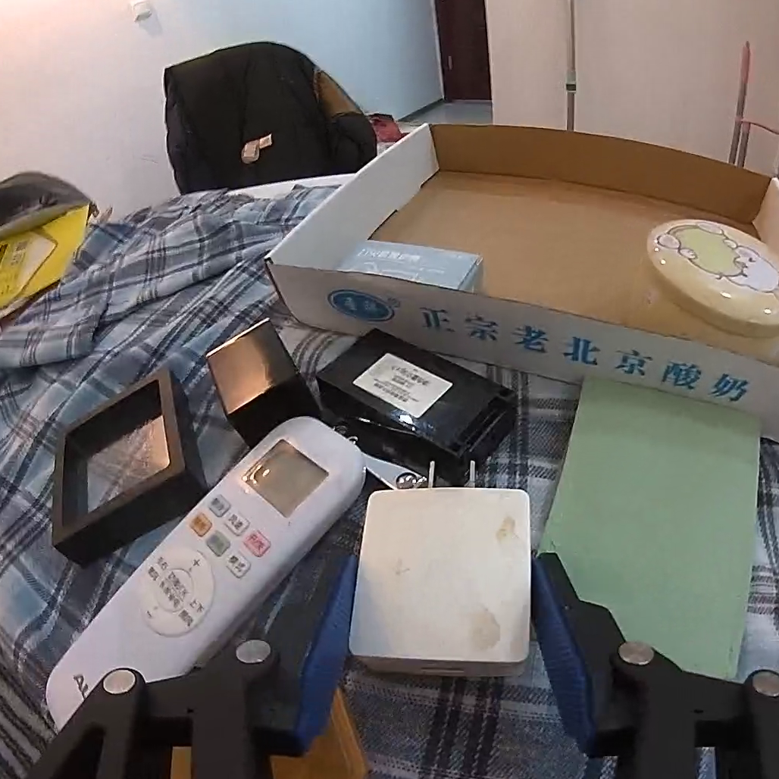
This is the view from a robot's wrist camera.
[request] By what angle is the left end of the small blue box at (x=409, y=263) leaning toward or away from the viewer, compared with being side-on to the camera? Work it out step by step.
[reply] Ends: left (x=339, y=255); right (x=479, y=274)
Axis, right to left (right, down, forward): (-0.88, -0.23, 0.42)
Result: 26 degrees away
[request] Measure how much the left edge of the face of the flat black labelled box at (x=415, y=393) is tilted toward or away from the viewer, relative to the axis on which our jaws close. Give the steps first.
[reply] Normal (right, down, forward): (-0.17, -0.70, -0.70)
Line between the fingertips: (0.99, 0.00, -0.10)
Result: 6 degrees away
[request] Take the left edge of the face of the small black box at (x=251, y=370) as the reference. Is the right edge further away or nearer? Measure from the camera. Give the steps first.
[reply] Normal (right, down, forward): (-0.23, -0.64, -0.73)
Result: nearer
